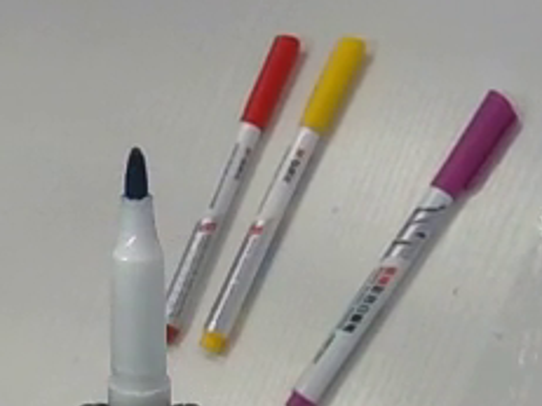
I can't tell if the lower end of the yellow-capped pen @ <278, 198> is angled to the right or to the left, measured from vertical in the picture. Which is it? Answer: to the left
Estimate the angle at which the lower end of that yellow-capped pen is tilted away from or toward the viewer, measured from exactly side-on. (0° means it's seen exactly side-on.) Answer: 12 degrees toward the viewer
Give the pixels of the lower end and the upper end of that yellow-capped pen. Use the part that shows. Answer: <206, 350> and <355, 37>
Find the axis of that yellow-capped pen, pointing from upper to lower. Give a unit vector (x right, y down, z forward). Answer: (-0.42, 0.89, -0.19)
